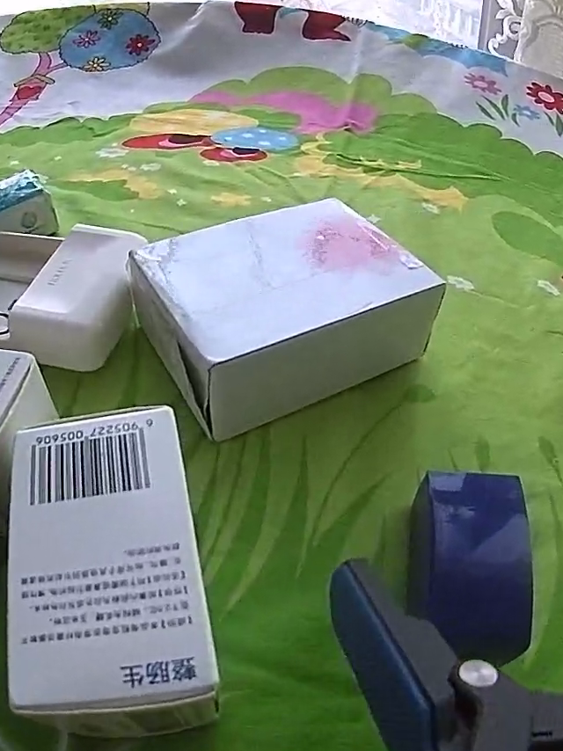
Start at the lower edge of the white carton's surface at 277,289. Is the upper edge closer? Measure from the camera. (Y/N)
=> N
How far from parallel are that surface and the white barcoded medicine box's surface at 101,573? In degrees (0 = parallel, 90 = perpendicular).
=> 1°
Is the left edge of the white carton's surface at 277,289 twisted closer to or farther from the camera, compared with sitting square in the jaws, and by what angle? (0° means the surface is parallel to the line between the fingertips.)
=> Farther from the camera by 6°
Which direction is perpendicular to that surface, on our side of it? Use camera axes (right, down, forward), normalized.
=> x=0.06, y=-0.68, z=-0.73
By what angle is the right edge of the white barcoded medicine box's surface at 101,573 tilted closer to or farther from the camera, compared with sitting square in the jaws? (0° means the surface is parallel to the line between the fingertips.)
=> Closer to the camera by 7°
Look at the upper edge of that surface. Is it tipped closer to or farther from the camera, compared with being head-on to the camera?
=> Farther from the camera
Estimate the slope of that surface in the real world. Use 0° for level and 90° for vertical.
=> 1°
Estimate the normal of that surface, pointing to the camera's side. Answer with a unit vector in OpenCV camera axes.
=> x=0.05, y=-0.67, z=-0.74
